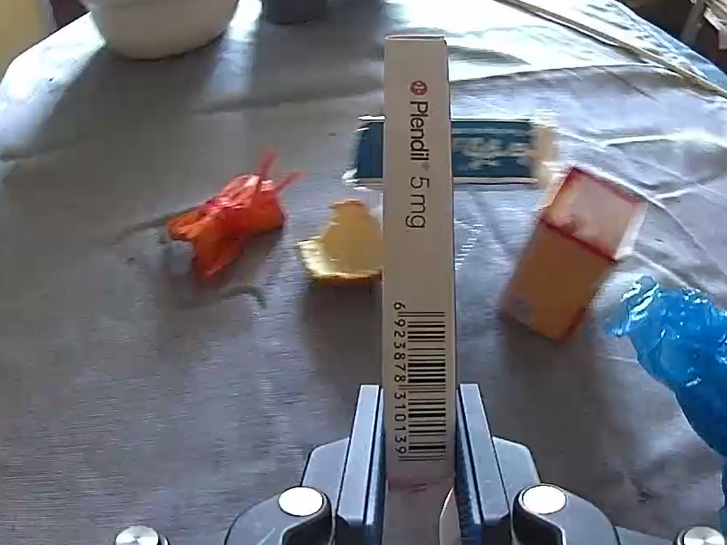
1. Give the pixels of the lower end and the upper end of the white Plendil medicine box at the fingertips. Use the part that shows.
(418, 486) and (422, 33)
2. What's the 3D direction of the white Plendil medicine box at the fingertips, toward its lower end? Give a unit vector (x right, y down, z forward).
[-0.02, 0.99, -0.12]
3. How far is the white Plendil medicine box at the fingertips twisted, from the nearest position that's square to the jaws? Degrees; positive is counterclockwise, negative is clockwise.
-1
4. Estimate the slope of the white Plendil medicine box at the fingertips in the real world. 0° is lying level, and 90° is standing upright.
30°
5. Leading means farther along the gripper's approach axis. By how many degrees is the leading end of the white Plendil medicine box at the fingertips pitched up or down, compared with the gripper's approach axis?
Up by 67°
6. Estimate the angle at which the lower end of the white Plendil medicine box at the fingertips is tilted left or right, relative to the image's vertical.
Left by 1°
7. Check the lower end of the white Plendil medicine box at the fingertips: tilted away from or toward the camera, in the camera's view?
Toward
